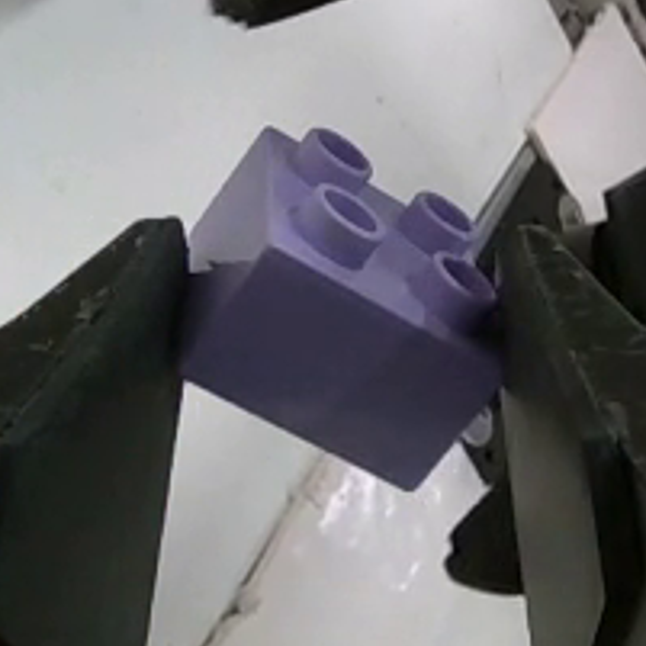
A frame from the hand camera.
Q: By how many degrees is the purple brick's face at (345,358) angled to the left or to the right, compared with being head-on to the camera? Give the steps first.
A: Normal (right, down, forward): (0.04, 0.55, -0.83)
Result: right by 4 degrees
